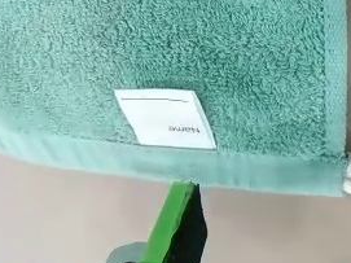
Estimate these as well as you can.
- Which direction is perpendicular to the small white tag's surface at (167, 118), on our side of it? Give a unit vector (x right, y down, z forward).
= [-0.35, 0.52, -0.78]
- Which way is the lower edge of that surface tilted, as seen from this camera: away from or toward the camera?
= away from the camera
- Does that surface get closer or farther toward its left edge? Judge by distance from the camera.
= farther
